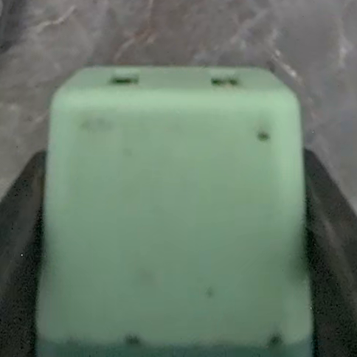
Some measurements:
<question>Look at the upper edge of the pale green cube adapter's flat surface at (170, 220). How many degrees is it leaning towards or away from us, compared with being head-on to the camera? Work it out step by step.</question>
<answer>Normal (right, down, forward): x=0.04, y=0.29, z=-0.96
Result: Towards us by 20°.</answer>
